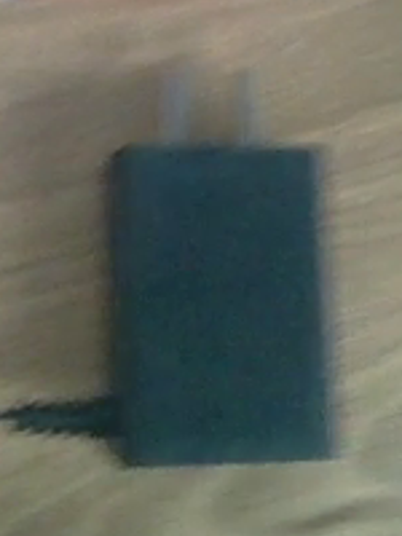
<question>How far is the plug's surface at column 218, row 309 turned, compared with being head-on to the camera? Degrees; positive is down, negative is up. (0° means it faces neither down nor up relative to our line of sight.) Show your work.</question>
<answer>Normal (right, down, forward): x=0.18, y=-0.05, z=-0.98
Result: -1</answer>
